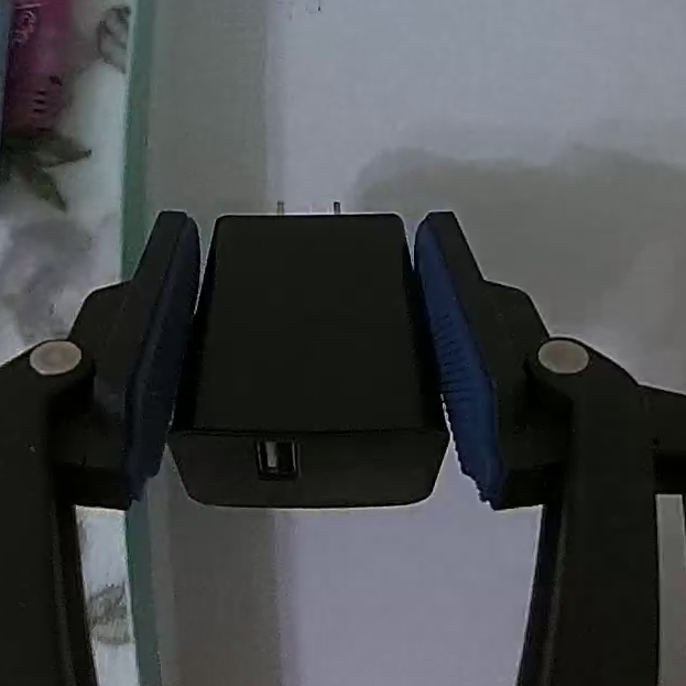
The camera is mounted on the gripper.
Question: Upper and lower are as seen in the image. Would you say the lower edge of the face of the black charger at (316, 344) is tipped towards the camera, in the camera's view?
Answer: yes

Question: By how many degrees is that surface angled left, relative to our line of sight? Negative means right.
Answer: 0

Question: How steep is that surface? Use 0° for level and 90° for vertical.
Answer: 41°

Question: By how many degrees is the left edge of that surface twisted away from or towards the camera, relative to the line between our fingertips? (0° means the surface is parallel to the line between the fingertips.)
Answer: away by 1°

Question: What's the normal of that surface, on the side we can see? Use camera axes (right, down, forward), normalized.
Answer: [0.03, -0.63, -0.77]

